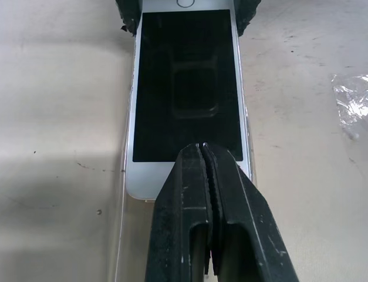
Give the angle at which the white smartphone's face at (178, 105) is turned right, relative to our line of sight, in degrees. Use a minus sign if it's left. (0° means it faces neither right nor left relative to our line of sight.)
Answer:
-3
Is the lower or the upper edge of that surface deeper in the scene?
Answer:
upper
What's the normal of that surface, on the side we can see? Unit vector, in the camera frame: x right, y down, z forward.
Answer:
[-0.02, -0.34, -0.94]
